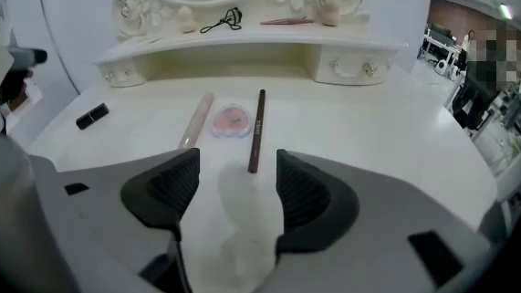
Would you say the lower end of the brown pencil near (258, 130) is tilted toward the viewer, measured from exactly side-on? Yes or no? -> Yes.
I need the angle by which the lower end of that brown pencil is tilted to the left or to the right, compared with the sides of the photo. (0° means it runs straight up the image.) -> Left by 7°.
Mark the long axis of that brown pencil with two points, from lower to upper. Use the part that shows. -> (252, 173) and (262, 89)
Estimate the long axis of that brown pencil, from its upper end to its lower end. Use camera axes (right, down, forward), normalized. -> (-0.10, 0.86, -0.50)
